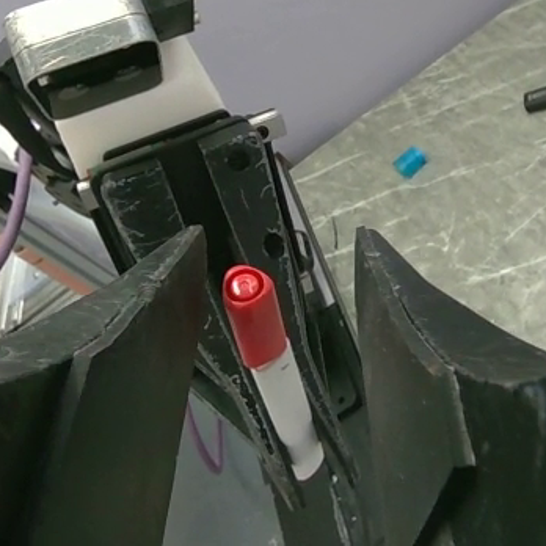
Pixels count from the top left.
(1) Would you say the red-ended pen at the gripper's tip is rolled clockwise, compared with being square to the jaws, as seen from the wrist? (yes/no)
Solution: no
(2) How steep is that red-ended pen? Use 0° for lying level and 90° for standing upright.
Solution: 65°
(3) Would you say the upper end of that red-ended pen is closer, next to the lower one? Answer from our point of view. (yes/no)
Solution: yes
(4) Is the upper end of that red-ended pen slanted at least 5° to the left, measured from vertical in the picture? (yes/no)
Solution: yes
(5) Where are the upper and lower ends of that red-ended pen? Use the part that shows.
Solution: (236, 266) and (313, 476)
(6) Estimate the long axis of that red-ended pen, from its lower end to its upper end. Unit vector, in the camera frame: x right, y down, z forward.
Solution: x=-0.18, y=-0.59, z=-0.79
